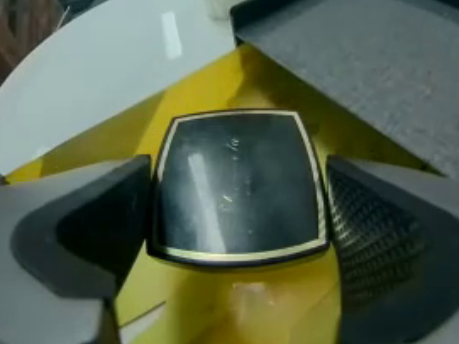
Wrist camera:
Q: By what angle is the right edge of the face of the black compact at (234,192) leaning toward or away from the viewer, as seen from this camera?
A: 2 degrees toward.
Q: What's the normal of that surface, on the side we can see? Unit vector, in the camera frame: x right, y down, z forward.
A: x=-0.06, y=-0.21, z=-0.98
